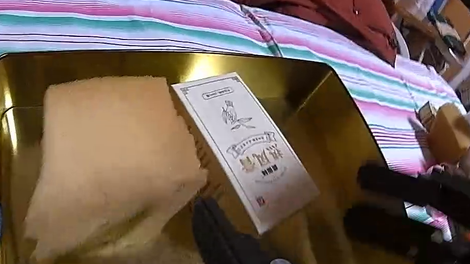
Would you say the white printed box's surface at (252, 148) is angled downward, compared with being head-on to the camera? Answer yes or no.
no
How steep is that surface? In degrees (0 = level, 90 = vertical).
3°
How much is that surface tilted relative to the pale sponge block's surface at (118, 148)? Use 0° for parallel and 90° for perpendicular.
6°
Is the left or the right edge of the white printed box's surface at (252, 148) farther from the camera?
right
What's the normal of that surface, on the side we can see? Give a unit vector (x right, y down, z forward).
x=0.41, y=-0.56, z=-0.72
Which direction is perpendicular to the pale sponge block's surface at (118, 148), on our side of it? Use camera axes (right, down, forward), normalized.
x=0.49, y=-0.53, z=-0.69
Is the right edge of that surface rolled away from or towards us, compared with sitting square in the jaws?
away
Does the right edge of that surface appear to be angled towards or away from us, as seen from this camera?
away
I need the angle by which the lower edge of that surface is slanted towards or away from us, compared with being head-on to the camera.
towards by 29°
